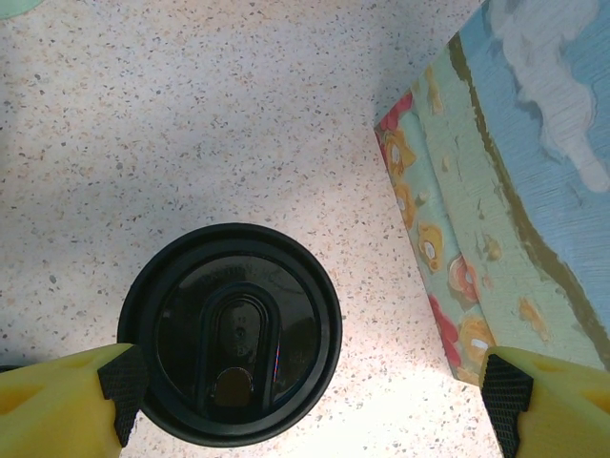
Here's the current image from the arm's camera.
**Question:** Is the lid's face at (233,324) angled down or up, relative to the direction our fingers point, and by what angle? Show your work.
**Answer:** Normal (right, down, forward): x=0.19, y=-0.15, z=-0.97
Fingers: x=0.02, y=-0.46, z=0.89
Result: up by 36 deg

